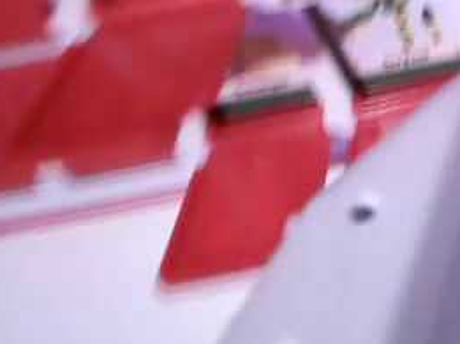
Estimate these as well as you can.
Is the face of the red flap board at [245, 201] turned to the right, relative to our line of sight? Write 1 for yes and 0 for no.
0
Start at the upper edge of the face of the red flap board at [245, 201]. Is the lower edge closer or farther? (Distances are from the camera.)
closer
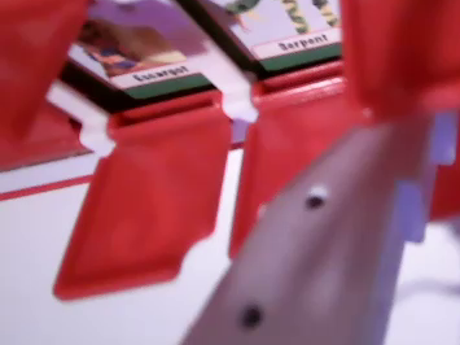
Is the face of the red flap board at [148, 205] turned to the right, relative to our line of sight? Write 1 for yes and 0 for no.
0
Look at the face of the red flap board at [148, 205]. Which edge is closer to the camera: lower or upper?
the lower edge
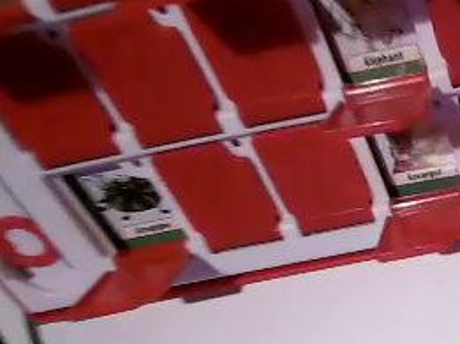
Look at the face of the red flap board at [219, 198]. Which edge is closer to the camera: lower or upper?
the upper edge
